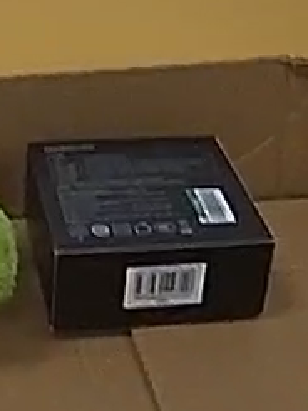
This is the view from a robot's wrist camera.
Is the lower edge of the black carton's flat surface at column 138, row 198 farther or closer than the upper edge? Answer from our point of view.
closer
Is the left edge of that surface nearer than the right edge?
yes
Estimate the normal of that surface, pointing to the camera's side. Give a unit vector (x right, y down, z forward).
[0.09, -0.84, -0.53]
